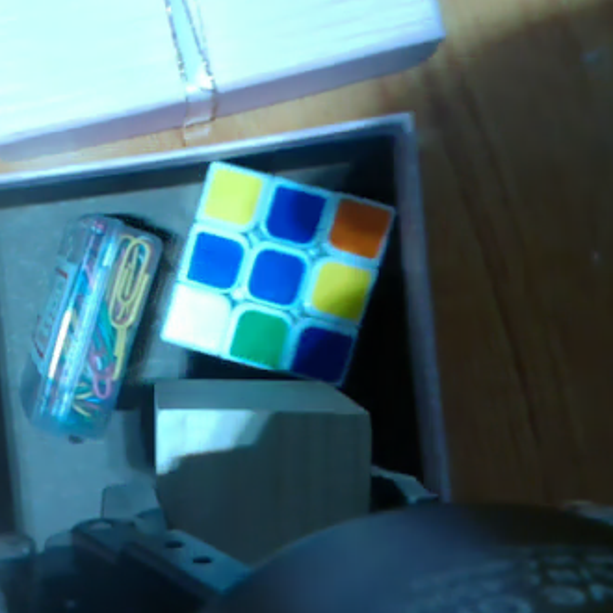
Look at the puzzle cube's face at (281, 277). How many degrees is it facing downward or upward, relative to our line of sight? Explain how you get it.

Normal (right, down, forward): x=0.13, y=0.05, z=-0.99
Result: Down by 1°.

